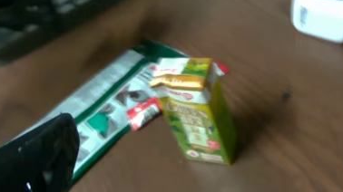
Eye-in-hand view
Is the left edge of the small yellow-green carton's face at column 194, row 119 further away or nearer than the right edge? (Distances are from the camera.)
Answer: further away
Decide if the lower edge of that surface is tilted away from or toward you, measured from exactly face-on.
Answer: away
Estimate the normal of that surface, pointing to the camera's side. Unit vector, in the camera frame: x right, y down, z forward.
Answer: (-0.38, 0.76, -0.52)
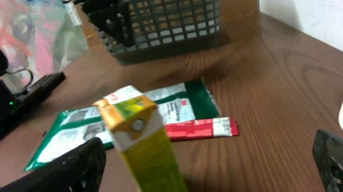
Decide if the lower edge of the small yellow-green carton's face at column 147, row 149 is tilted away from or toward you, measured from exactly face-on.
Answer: away
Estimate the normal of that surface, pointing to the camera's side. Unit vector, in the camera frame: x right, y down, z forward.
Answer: (0.47, 0.36, -0.81)
